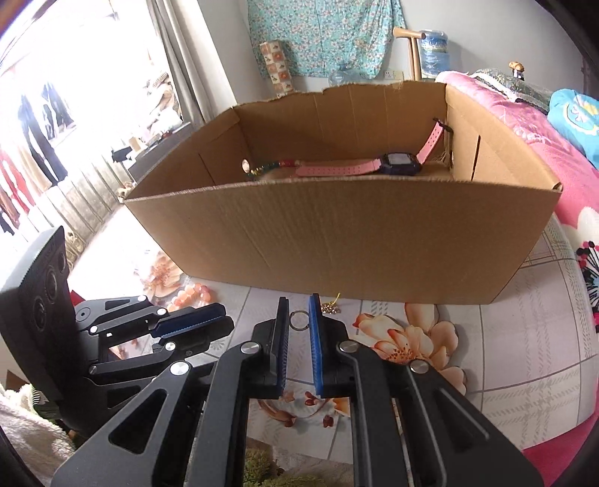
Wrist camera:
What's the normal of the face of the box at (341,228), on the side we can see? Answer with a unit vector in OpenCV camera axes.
x=-0.24, y=0.79, z=-0.56
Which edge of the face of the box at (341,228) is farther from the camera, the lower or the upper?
lower
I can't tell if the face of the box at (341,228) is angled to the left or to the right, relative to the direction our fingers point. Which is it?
left
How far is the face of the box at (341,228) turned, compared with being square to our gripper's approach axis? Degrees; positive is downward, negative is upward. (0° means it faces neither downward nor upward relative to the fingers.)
41
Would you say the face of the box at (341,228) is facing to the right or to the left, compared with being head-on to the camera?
left
